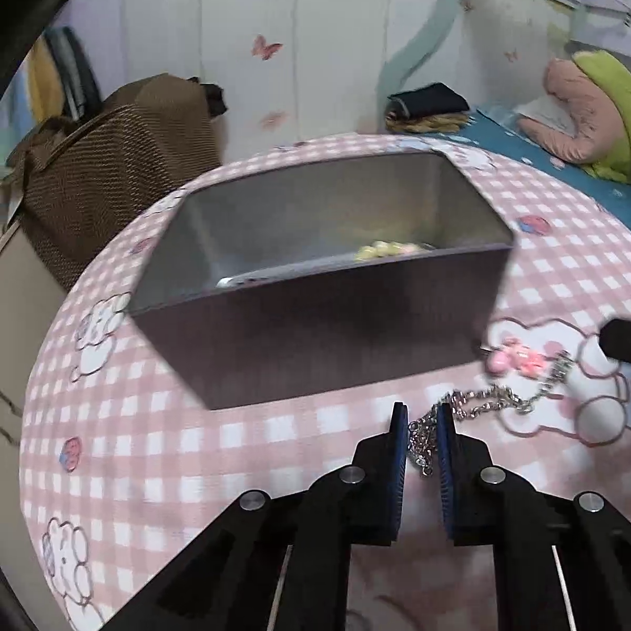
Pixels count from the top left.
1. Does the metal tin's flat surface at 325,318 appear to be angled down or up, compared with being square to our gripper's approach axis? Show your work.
Normal (right, down, forward): [0.06, 0.72, -0.69]
Fingers: [0.30, -0.22, 0.93]
Result: Down
